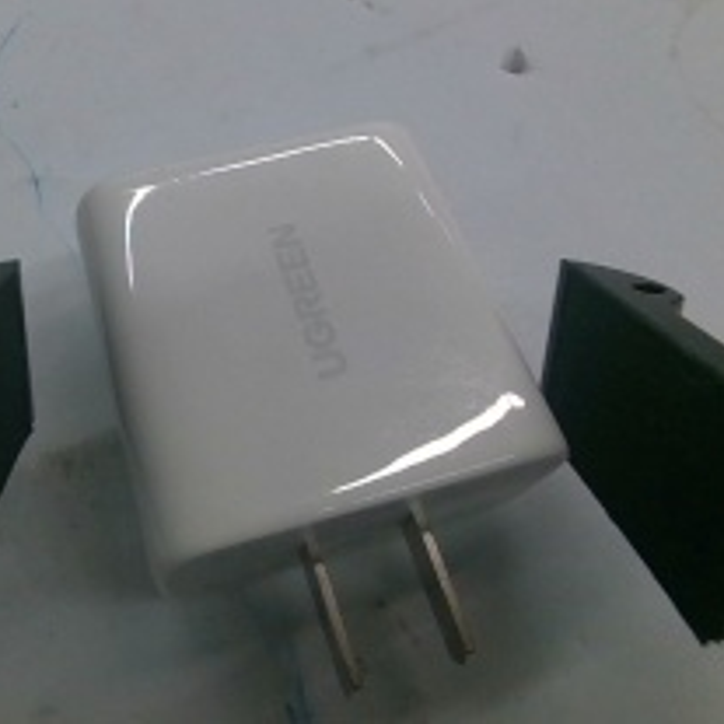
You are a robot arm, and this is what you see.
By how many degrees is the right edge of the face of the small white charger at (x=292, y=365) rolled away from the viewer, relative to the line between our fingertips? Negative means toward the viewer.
0
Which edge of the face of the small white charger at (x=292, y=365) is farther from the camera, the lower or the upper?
the upper edge
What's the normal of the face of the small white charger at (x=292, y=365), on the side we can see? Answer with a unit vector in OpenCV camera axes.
(0.16, -0.42, -0.90)
